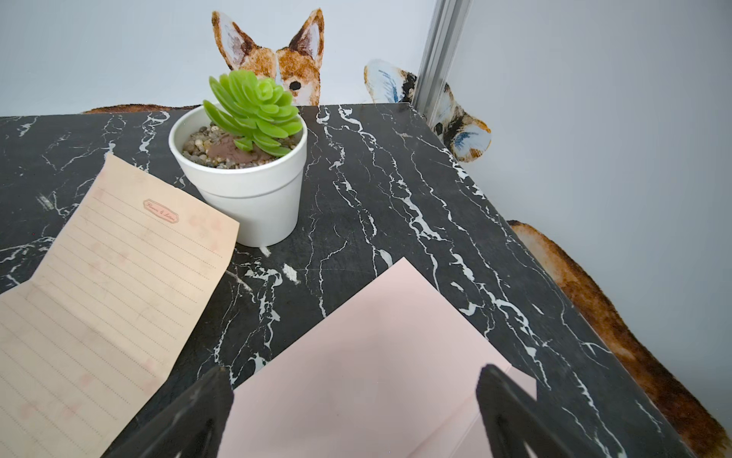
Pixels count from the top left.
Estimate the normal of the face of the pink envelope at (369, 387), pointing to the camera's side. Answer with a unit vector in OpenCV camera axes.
(0.14, -0.64, -0.76)
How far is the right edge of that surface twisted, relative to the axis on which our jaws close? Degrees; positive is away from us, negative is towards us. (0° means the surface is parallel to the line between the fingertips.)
6
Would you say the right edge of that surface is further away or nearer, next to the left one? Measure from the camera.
Further away
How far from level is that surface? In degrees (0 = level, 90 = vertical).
1°
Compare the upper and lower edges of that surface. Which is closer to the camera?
Lower
